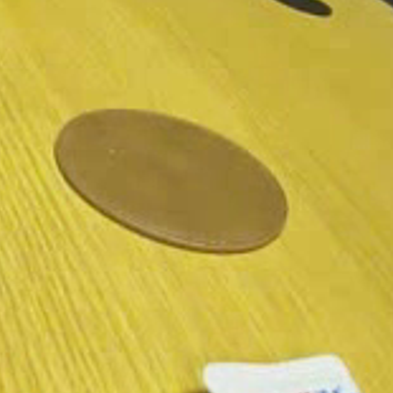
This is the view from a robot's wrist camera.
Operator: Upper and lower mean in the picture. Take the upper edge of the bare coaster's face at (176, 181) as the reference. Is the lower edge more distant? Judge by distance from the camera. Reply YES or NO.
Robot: NO
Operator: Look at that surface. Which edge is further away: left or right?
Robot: Right
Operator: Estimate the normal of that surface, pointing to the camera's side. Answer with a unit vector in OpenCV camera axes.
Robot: [0.36, -0.78, -0.51]
